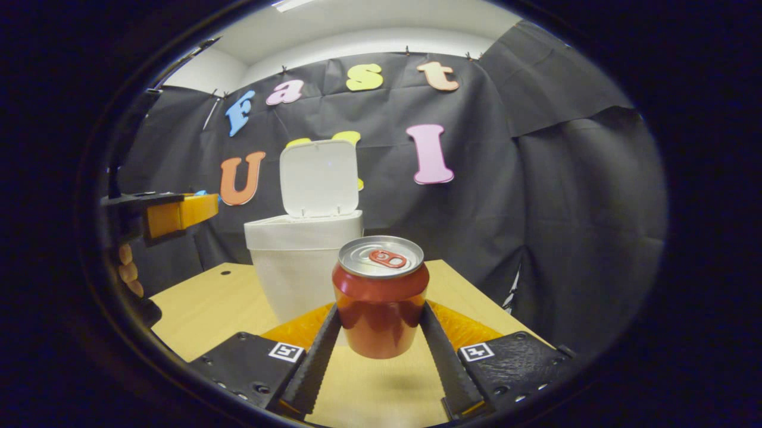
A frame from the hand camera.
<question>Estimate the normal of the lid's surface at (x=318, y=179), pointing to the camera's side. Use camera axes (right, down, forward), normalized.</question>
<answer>[0.08, 0.11, -0.99]</answer>
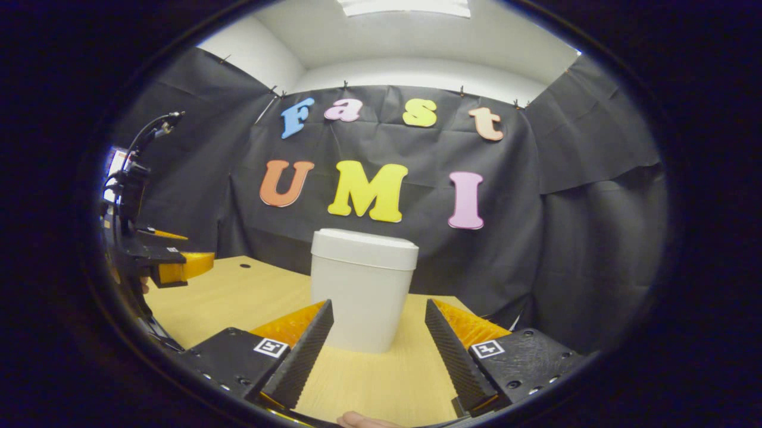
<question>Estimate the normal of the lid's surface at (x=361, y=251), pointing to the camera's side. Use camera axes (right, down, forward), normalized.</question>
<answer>[0.02, -0.07, -1.00]</answer>
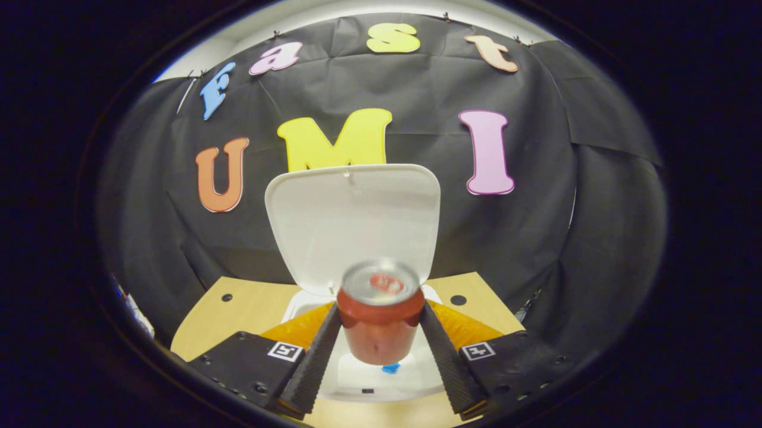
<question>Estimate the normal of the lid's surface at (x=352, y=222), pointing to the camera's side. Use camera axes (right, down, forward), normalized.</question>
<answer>[0.10, 0.35, -0.93]</answer>
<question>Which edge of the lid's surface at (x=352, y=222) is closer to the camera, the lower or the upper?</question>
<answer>upper</answer>
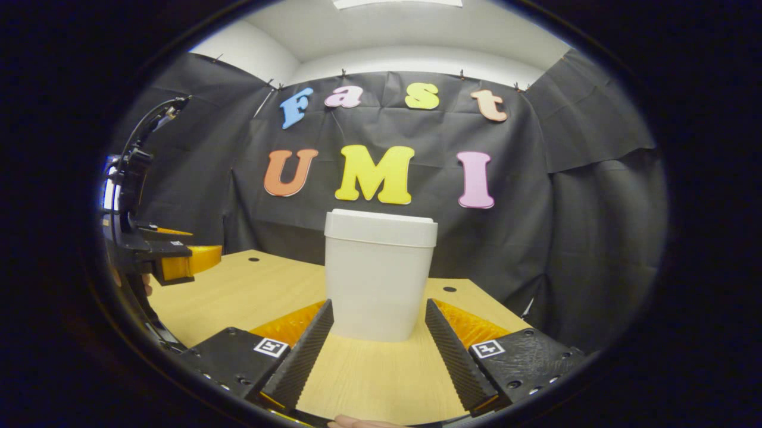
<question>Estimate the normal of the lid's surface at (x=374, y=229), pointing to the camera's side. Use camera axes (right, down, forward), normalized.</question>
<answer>[-0.06, 0.07, -1.00]</answer>
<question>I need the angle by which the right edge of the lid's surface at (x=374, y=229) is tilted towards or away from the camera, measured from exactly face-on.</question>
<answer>5 degrees towards</answer>
